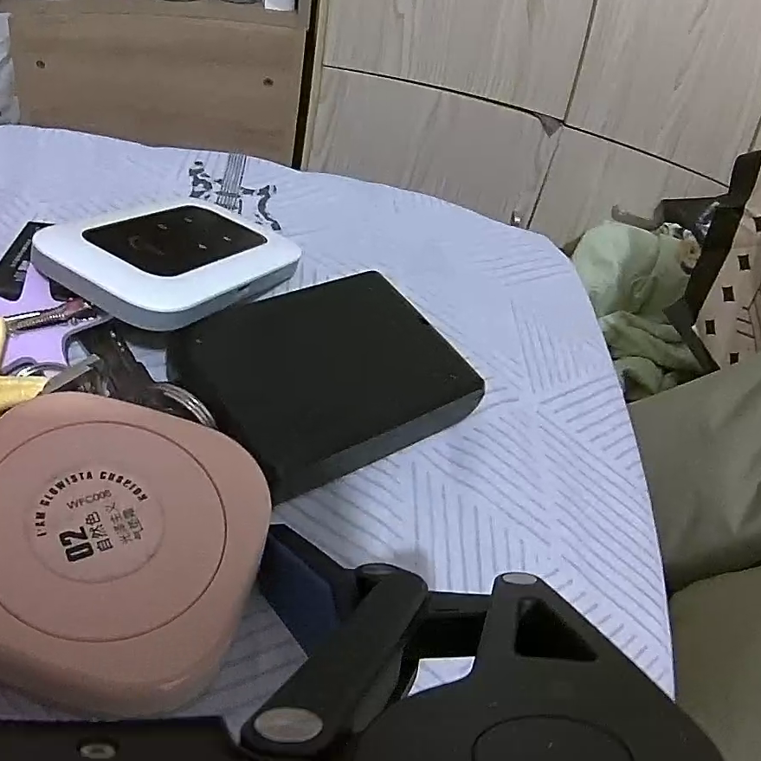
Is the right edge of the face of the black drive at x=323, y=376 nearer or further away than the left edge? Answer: Further away.
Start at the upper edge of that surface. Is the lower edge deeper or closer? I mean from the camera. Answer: Closer.
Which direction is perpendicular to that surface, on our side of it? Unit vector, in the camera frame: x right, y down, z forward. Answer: [0.34, -0.64, -0.69]
